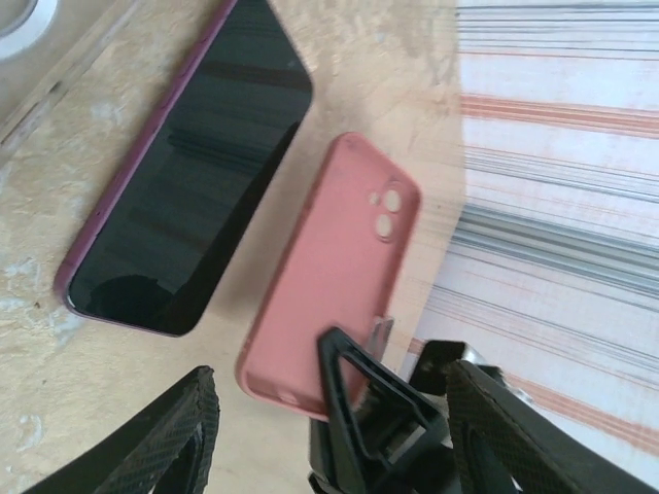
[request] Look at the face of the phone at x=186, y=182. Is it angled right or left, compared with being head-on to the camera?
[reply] right
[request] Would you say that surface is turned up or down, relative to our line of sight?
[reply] down
